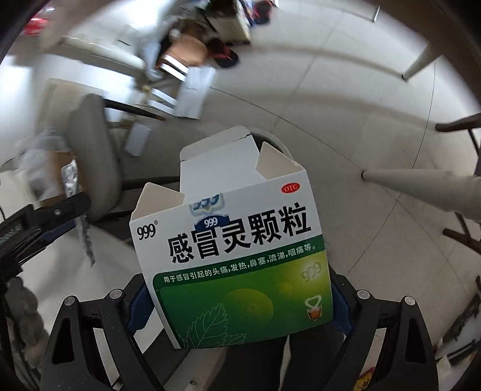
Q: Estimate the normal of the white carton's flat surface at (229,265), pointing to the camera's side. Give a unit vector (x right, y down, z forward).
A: x=-0.07, y=-0.07, z=-1.00
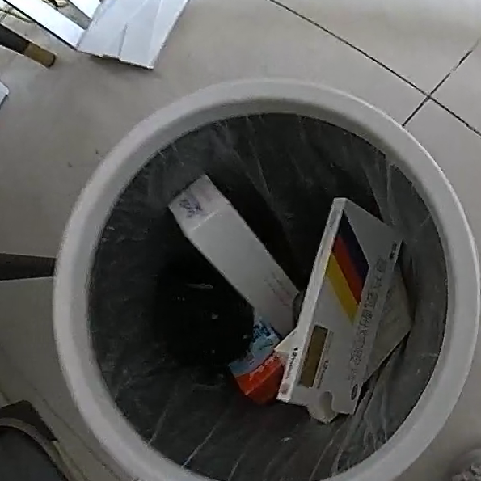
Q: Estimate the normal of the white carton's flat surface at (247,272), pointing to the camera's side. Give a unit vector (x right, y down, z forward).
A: x=0.34, y=0.25, z=-0.90
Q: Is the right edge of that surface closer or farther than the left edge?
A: farther
